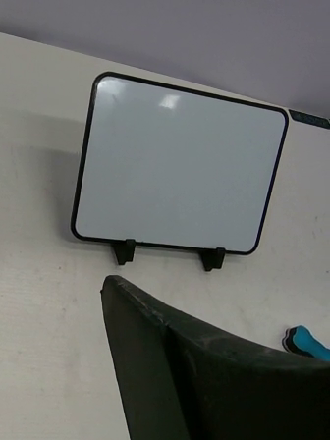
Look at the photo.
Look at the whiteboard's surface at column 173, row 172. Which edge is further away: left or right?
Right.

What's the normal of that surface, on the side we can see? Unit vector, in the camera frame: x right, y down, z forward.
x=0.55, y=0.16, z=-0.82

